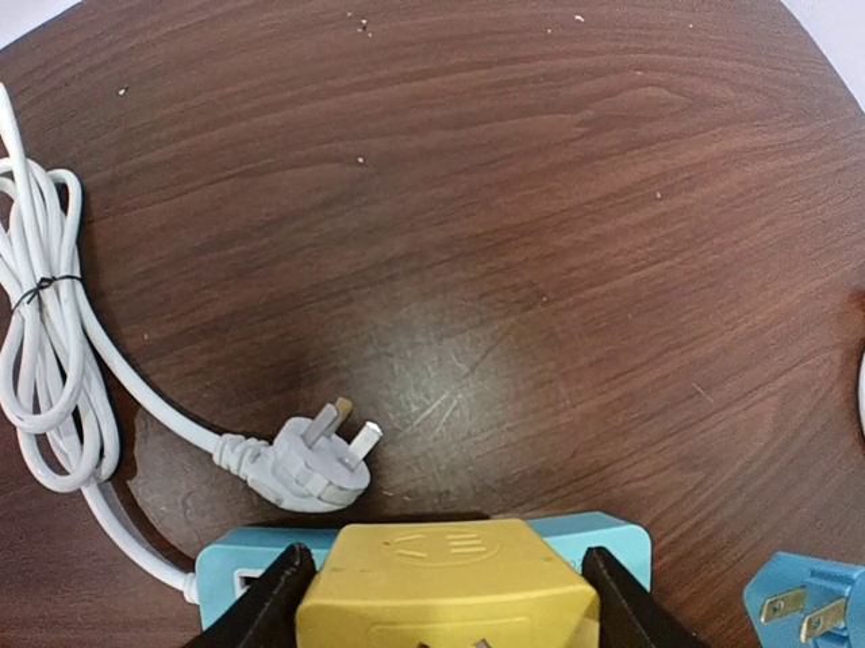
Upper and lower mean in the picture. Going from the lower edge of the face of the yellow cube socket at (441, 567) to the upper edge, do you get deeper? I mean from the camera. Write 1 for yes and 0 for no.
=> 1
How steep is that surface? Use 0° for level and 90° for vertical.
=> 84 deg
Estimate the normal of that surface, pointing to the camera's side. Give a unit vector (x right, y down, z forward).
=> x=0.00, y=-0.99, z=0.14
